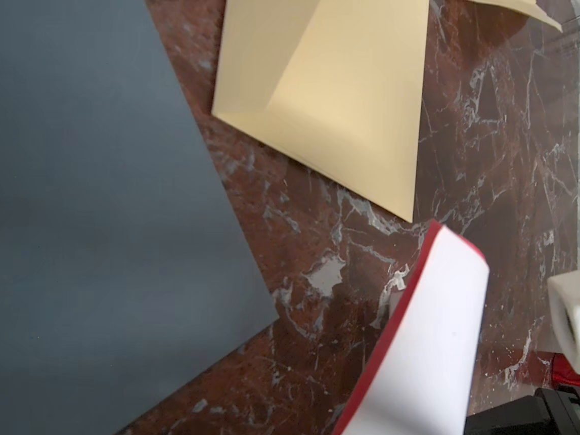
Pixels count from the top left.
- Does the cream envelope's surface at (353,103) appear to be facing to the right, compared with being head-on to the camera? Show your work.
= Normal (right, down, forward): [0.59, -0.14, -0.80]
Result: Yes.
